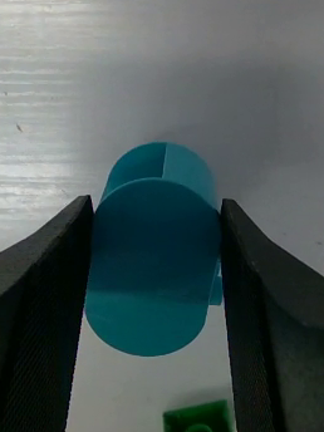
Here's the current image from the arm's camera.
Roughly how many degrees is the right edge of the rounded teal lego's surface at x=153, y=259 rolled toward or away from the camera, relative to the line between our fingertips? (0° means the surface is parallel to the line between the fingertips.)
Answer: Away by 1°.
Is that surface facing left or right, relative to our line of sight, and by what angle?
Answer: Left by 2°.
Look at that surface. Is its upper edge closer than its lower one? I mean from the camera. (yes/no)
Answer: Yes.
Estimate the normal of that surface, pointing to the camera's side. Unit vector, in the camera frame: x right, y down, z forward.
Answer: x=-0.02, y=0.35, z=-0.94
